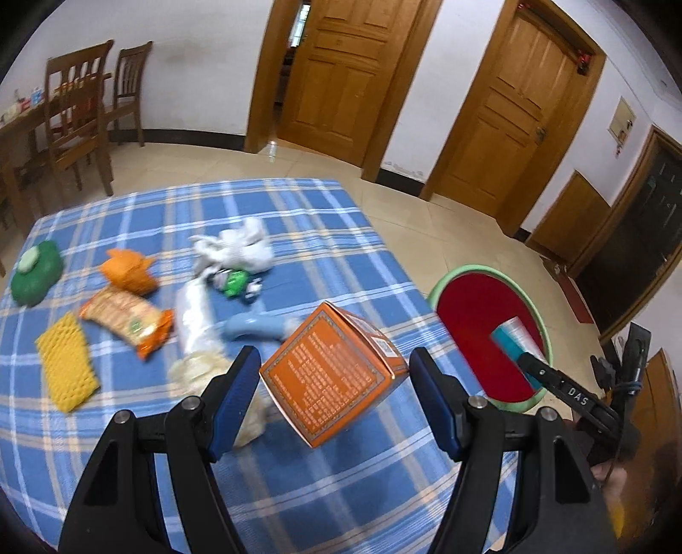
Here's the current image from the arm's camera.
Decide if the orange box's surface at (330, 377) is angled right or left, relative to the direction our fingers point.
left

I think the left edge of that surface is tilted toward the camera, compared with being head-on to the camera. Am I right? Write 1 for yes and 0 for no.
0

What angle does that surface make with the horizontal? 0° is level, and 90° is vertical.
45°

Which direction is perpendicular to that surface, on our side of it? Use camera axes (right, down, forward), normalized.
(-0.36, -0.24, -0.90)

